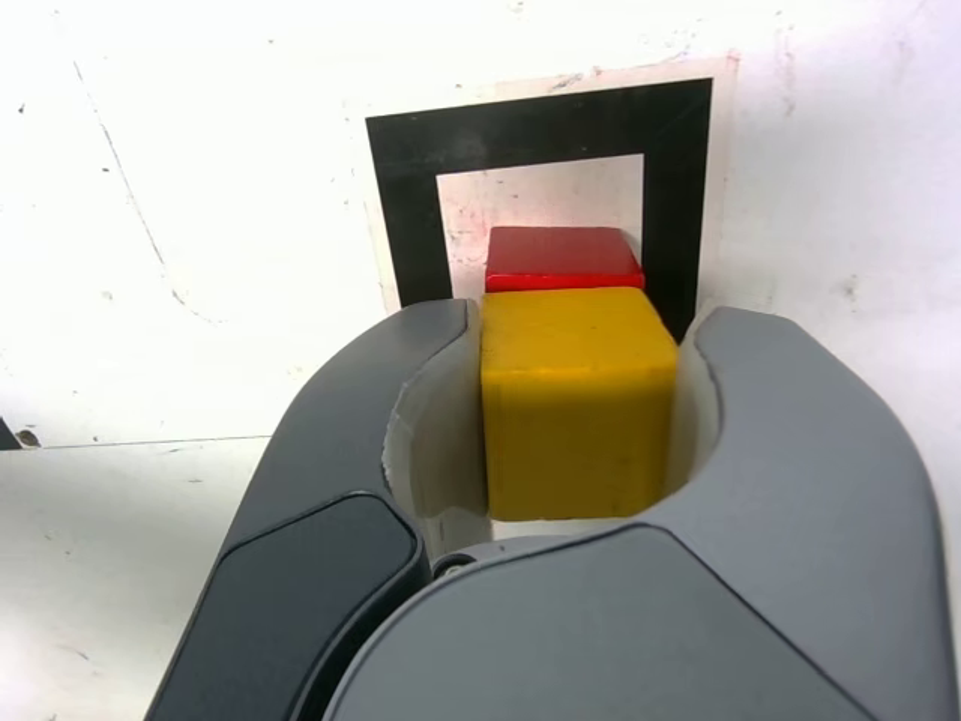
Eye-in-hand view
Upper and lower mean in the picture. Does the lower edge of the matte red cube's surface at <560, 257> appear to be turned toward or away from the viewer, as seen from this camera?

Toward

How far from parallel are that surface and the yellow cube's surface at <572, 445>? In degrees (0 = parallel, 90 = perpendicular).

84°

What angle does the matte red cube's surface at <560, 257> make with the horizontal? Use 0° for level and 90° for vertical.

89°

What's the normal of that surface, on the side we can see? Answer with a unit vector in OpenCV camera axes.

(-0.02, -0.86, -0.51)

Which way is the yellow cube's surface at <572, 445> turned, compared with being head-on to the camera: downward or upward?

Down

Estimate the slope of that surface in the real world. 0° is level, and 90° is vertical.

5°

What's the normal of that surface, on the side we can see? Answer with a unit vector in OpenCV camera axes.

(-0.05, 0.42, -0.91)

